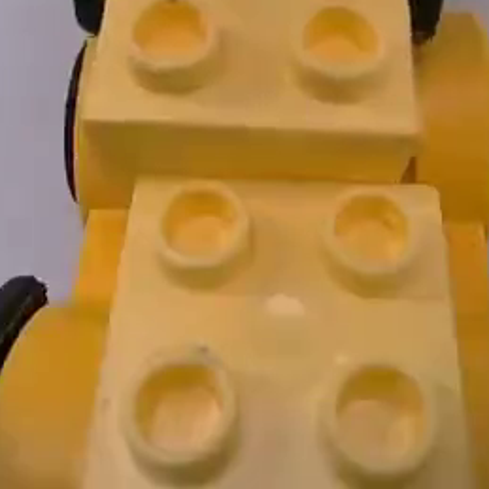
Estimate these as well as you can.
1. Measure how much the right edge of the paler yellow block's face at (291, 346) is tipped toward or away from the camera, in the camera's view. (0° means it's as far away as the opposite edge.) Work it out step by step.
Normal (right, down, forward): [-0.05, -0.43, -0.90]
Result: 0°
